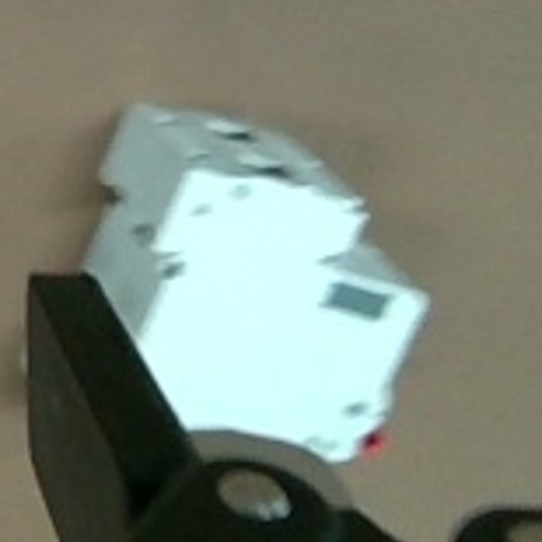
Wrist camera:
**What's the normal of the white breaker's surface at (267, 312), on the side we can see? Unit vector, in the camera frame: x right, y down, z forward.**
[0.42, 0.47, -0.78]

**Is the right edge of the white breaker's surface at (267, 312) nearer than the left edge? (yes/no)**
No

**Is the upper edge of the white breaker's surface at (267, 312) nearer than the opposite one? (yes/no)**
Yes

